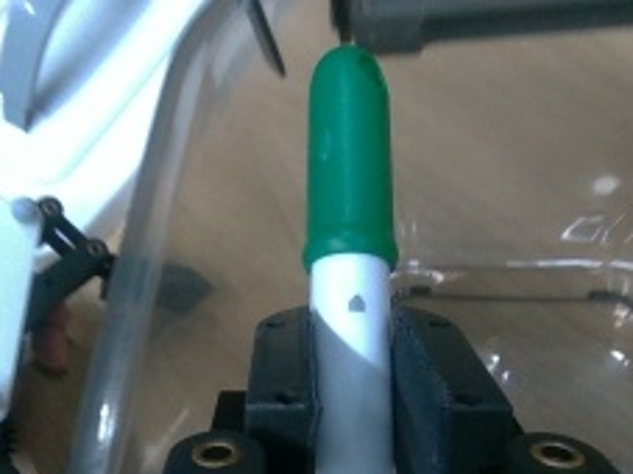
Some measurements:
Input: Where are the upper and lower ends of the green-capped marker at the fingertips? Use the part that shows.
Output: (350, 46) and (352, 266)
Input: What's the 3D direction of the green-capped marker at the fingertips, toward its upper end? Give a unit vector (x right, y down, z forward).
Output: x=0.01, y=-0.91, z=0.42
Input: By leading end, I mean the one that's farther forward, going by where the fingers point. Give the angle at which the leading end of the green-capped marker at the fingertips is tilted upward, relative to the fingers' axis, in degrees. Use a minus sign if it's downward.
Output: 56
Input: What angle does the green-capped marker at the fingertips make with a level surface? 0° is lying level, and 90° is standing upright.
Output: 3 degrees
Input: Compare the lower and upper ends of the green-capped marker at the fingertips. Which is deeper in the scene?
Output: upper
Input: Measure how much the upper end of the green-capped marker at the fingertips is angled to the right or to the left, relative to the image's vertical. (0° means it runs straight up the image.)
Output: left by 1 degree
